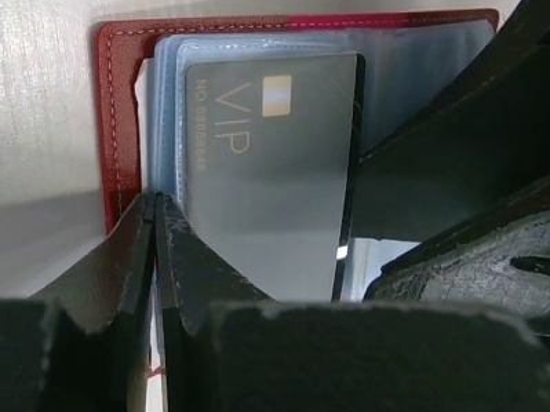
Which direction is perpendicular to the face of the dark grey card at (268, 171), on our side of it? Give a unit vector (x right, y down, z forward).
[0.58, 0.31, -0.75]

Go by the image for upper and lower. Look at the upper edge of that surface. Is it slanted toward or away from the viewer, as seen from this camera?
Toward the viewer.

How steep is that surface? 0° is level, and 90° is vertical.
13°.

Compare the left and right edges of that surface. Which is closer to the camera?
The left edge.

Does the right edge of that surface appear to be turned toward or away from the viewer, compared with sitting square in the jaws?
Away from the viewer.

